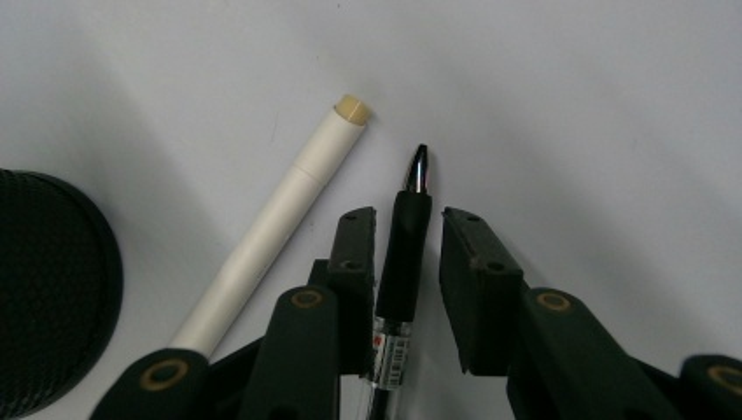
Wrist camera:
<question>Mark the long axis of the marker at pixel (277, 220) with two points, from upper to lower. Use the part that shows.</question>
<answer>(360, 101) and (185, 355)</answer>
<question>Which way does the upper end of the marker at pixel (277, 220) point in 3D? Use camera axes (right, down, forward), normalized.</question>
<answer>x=0.56, y=-0.83, z=0.07</answer>
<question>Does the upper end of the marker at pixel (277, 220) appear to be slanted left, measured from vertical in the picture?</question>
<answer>no</answer>
